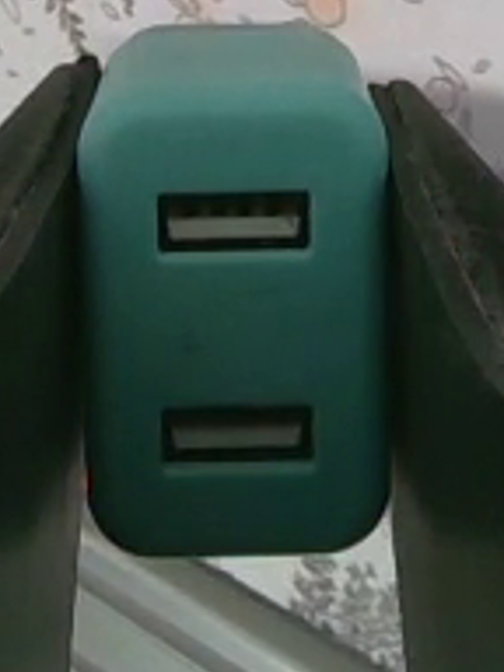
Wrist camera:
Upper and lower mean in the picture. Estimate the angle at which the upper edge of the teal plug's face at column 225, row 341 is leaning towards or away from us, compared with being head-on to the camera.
20 deg towards us
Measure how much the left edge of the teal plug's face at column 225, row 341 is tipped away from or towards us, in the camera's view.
1 deg away from us
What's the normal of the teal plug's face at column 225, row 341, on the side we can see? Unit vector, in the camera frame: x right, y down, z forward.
(0.00, 0.34, -0.94)
